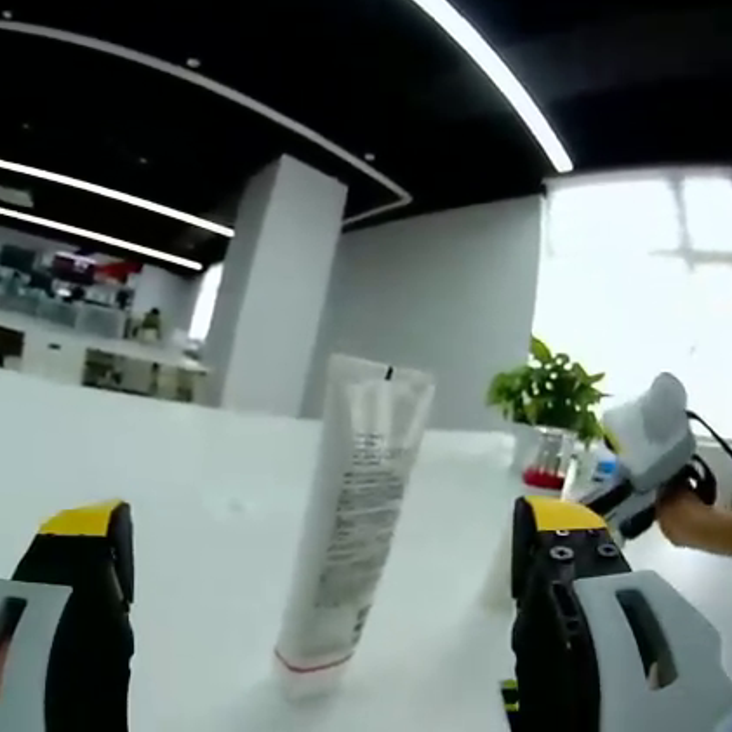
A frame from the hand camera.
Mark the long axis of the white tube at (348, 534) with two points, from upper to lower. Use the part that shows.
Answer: (386, 364) and (298, 696)
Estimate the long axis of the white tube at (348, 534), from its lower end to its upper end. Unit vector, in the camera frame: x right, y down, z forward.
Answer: (0.19, -0.98, 0.08)
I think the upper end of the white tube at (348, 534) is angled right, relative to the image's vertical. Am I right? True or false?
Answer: true
